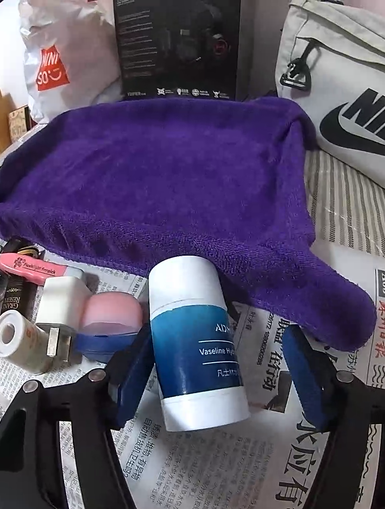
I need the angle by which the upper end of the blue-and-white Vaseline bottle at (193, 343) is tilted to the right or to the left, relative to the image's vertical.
Left by 7°.
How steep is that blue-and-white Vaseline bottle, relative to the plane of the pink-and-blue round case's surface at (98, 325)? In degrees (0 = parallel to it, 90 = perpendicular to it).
0°.
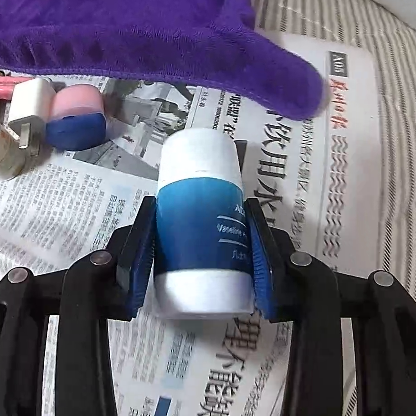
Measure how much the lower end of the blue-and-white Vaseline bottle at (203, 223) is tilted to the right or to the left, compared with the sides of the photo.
Right by 2°.
